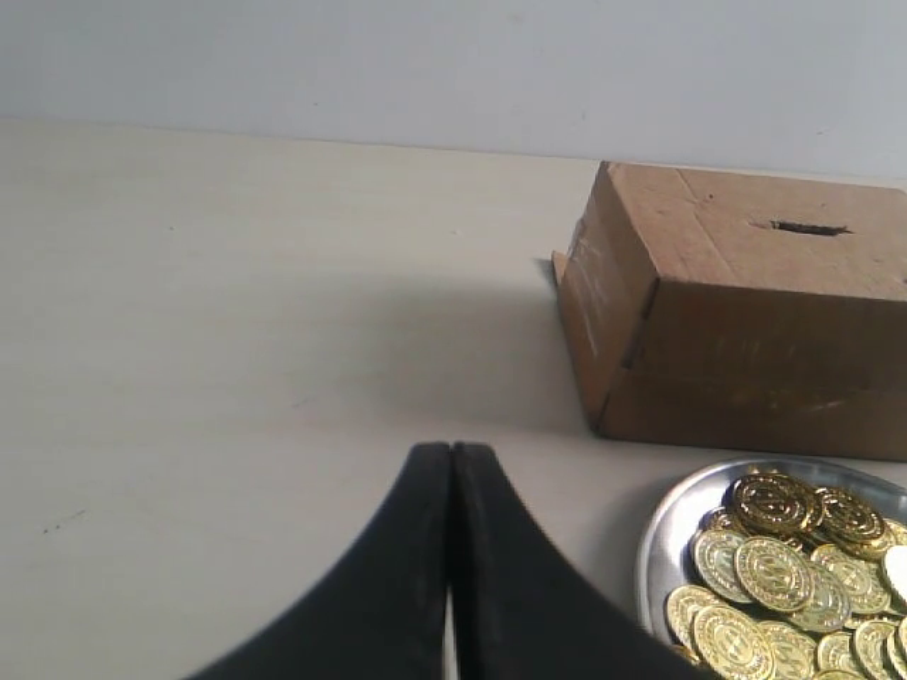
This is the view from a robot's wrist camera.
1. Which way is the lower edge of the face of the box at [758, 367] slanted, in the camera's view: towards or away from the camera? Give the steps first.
Normal (right, down, forward): x=0.02, y=0.62, z=-0.78
Result: away
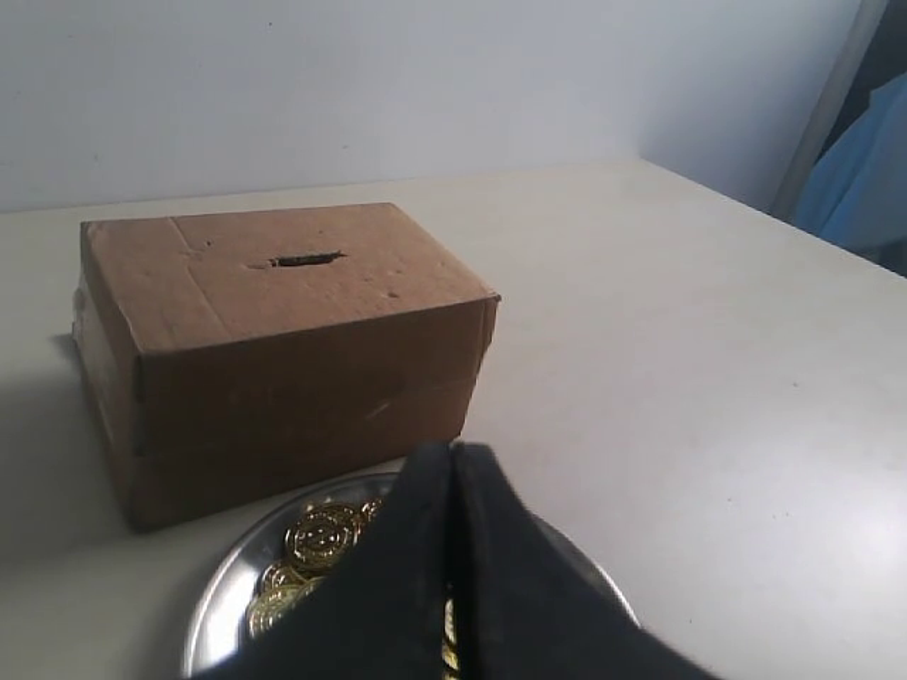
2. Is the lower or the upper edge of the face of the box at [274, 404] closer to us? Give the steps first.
Normal (right, down, forward): x=0.54, y=0.53, z=-0.65
Result: upper
